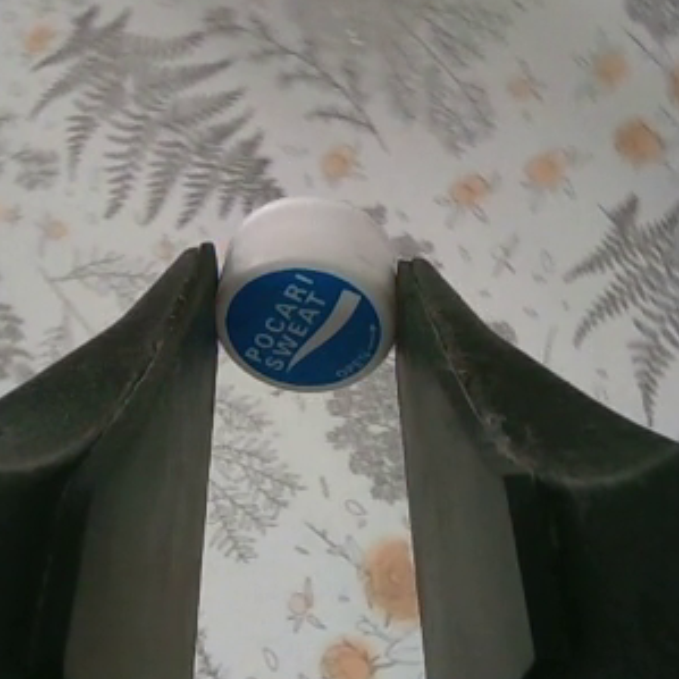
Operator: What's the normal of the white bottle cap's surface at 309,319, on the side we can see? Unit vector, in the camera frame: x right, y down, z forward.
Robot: [0.00, 0.59, -0.80]
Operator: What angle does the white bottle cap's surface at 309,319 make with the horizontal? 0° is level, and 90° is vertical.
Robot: 45°.
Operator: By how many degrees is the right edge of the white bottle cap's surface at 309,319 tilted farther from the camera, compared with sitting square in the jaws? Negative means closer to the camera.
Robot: -1
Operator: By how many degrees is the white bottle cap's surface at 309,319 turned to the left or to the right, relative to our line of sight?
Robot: To the left by 2°.
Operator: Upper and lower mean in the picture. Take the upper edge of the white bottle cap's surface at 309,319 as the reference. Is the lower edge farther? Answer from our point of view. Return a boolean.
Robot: True
